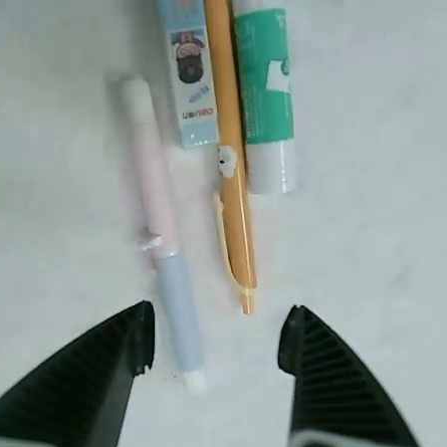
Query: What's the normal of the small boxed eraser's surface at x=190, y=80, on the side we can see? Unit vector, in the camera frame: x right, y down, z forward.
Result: (0.19, 0.18, -0.97)
